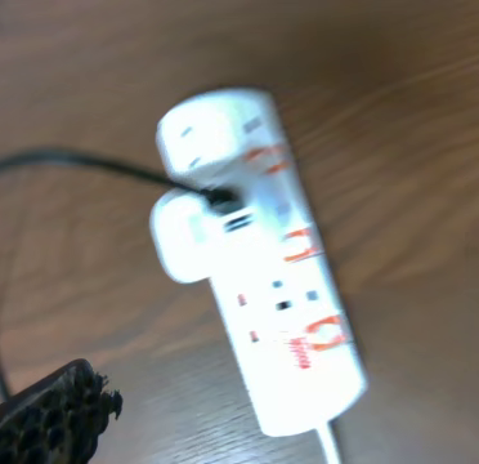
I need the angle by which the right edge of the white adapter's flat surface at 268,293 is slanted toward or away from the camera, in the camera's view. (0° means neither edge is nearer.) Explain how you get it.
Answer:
Normal (right, down, forward): (-0.14, -0.04, -0.99)
Result: toward the camera by 4°
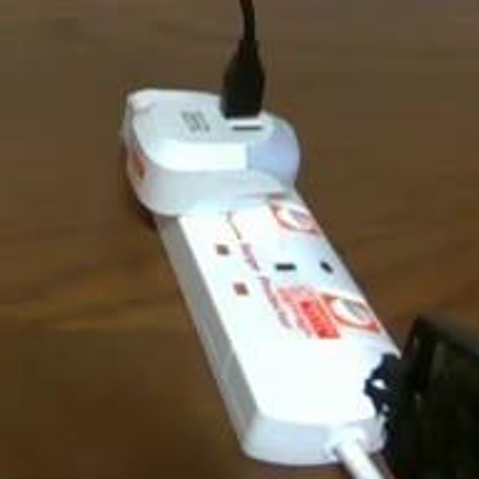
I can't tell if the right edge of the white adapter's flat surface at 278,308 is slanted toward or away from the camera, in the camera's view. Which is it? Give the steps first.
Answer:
Normal (right, down, forward): (0.19, -0.77, -0.61)
Result: away from the camera
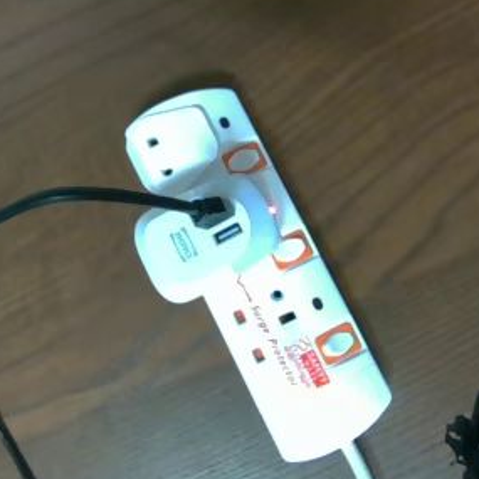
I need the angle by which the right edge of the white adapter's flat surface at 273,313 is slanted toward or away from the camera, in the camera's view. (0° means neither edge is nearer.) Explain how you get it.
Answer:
Normal (right, down, forward): (-0.07, -0.02, -1.00)
Result: toward the camera by 1°
